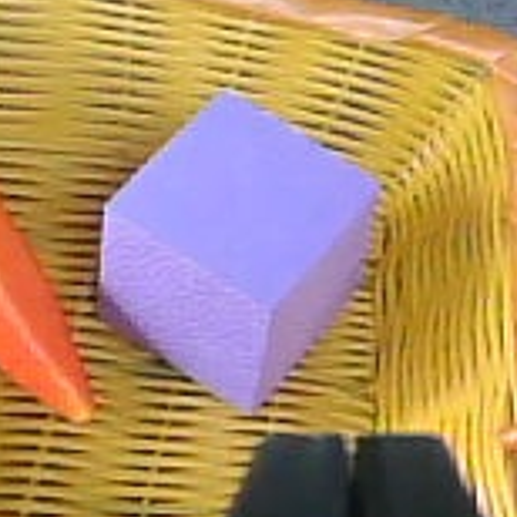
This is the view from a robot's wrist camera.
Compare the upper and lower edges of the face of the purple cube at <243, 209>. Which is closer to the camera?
The lower edge.
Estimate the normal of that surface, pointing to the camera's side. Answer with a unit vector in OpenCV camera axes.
[0.13, -0.57, -0.81]
